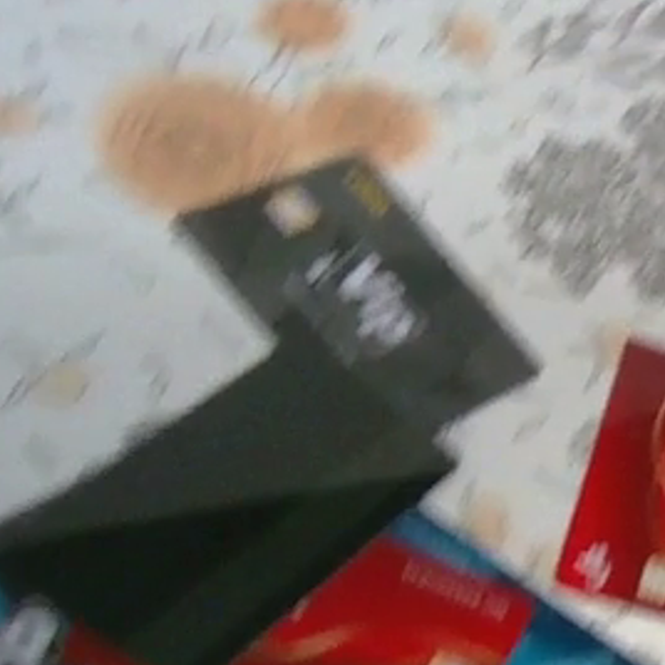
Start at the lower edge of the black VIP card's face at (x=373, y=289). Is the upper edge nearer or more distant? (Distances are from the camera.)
more distant
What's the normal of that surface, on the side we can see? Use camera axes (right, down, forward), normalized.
(0.02, -0.48, -0.88)
